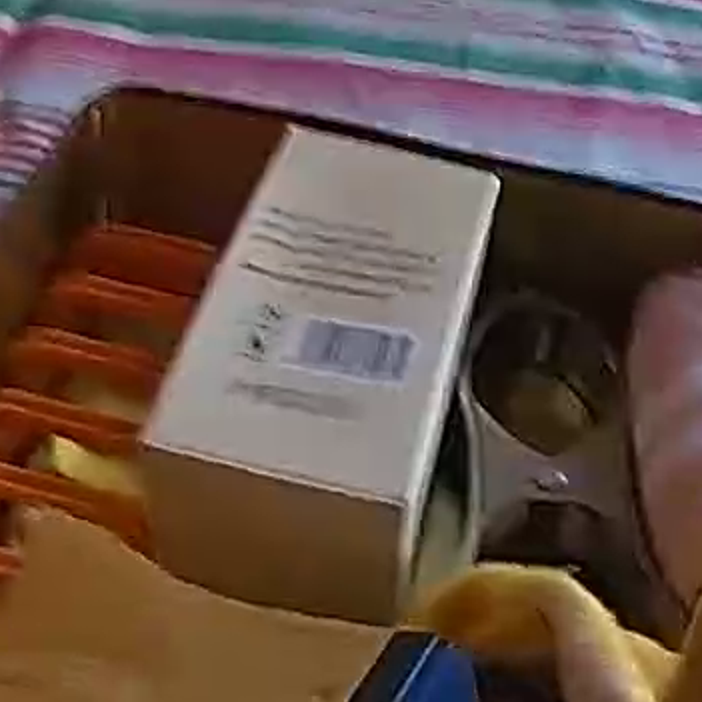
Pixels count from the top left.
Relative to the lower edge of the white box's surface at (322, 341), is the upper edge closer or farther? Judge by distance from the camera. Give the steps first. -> Normal (right, down, forward): (0.07, -0.69, -0.72)
Result: Farther
